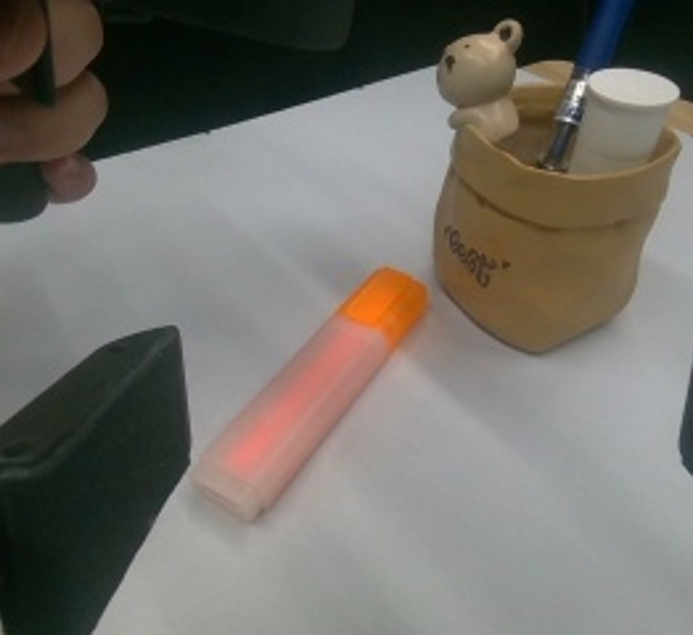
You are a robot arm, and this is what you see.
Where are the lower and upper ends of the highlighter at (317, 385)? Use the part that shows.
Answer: (216, 504) and (410, 274)
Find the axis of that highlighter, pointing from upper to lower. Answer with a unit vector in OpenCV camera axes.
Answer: [-0.54, 0.60, -0.59]
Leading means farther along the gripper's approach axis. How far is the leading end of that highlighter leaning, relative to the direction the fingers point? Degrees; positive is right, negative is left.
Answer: 34
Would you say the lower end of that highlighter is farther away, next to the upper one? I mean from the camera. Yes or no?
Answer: No.
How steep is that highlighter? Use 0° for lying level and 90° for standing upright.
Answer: 2°.
